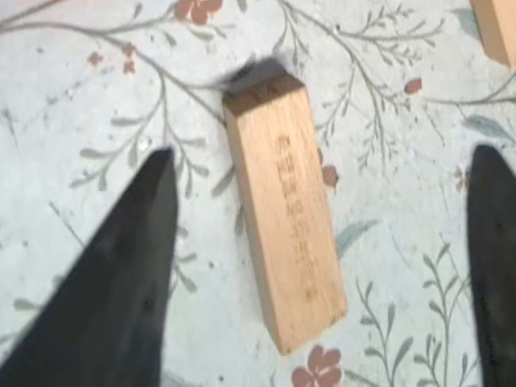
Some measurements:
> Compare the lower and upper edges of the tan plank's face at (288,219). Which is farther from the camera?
Lower
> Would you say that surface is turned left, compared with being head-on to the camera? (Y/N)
N
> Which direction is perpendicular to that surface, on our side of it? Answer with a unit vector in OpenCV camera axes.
[0.39, 0.42, -0.82]
